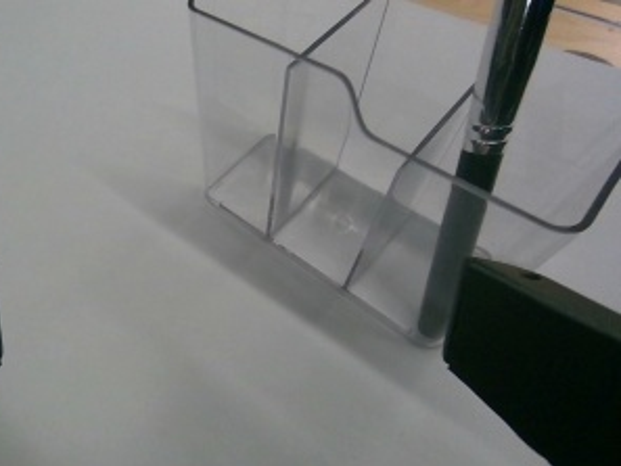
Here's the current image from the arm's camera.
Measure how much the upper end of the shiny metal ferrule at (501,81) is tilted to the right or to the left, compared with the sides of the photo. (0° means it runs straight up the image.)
17° right
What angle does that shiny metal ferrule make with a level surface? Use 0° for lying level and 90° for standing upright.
59°
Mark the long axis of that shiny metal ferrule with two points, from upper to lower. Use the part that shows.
(527,0) and (479,153)
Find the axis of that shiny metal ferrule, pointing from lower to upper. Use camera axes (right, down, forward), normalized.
[0.12, -0.90, -0.42]
